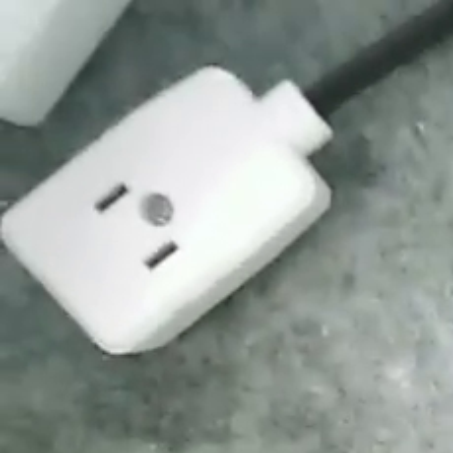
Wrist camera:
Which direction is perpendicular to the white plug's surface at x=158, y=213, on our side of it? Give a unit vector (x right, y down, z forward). (-0.27, -0.09, -0.96)
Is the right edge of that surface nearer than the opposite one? Yes
